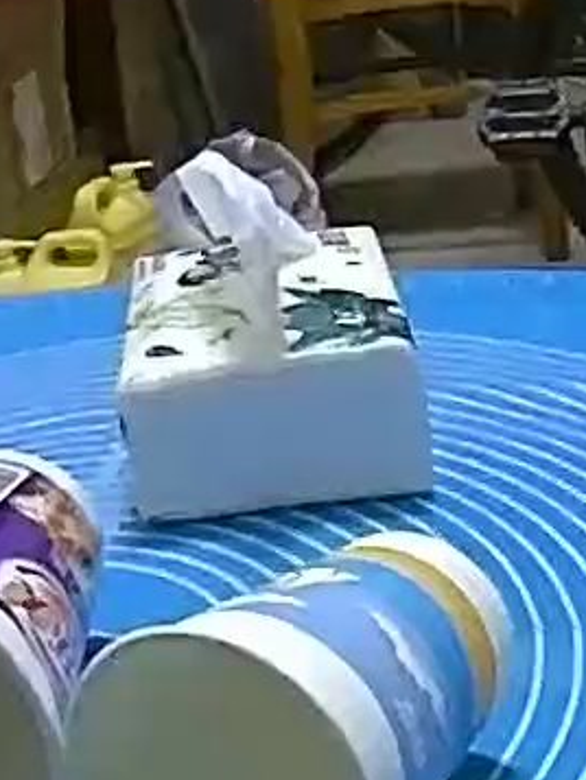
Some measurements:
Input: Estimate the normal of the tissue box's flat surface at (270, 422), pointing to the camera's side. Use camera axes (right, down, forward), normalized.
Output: x=0.03, y=0.30, z=-0.95
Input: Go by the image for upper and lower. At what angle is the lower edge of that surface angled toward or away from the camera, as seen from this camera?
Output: 19 degrees away.
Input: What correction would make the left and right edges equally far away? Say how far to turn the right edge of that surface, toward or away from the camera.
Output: Turn it 1 degree toward the camera.
